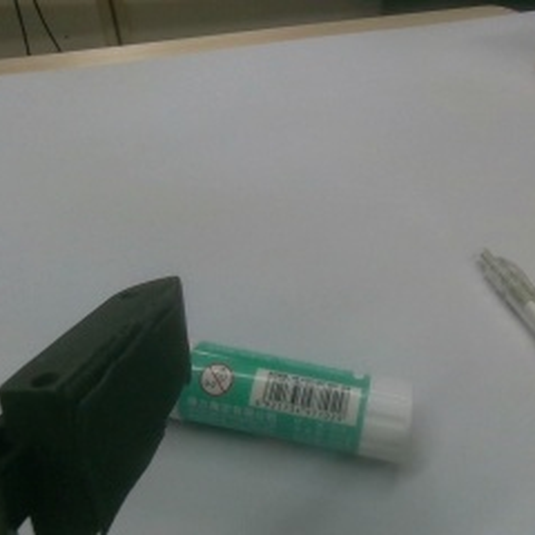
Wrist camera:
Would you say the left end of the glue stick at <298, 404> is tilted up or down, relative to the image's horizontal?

Up

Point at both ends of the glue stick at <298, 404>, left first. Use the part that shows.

<183, 375> and <411, 432>

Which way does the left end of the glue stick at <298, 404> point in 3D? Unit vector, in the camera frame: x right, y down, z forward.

[-0.95, -0.22, 0.24]

